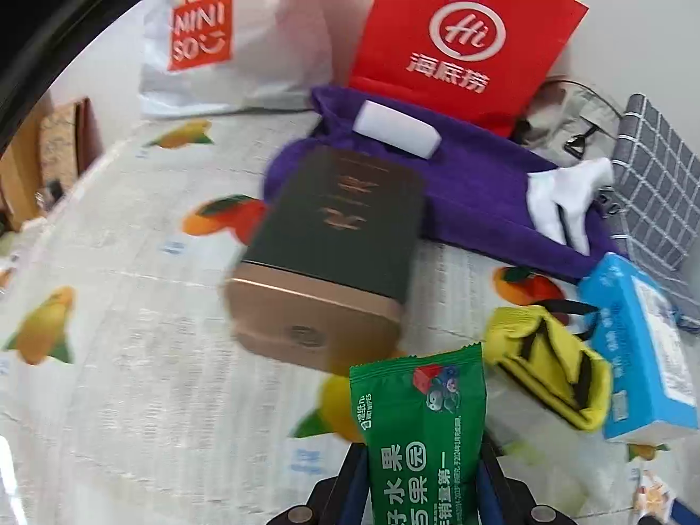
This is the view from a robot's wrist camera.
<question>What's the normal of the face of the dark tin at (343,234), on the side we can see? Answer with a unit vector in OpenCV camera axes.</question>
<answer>(0.16, -0.65, -0.74)</answer>
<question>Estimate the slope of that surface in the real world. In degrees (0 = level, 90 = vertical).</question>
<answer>0°</answer>
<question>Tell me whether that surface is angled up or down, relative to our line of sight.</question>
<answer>Up</answer>
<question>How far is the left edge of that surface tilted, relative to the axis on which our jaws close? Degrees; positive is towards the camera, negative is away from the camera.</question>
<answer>19</answer>
